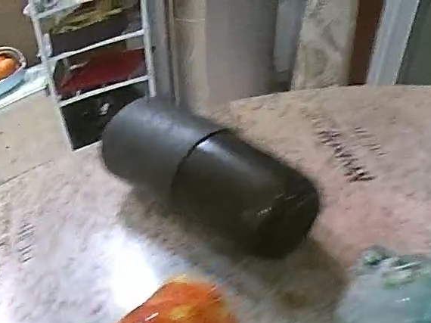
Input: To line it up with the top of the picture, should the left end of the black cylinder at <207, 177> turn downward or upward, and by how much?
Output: turn it down by 27°
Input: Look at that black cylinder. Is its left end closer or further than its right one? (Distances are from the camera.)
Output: further
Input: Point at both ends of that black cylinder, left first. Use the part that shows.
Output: <104, 130> and <307, 235>
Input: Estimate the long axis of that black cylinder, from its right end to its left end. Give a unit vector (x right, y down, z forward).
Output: (-0.73, -0.43, 0.53)
